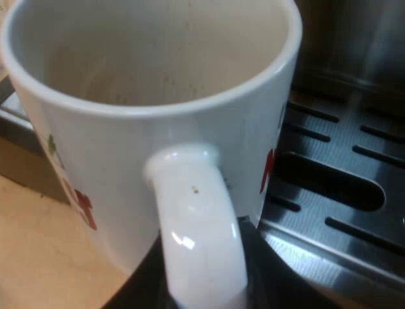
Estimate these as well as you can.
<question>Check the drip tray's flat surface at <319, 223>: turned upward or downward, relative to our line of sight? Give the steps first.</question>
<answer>Normal (right, down, forward): x=-0.05, y=-0.61, z=-0.79
Result: upward</answer>
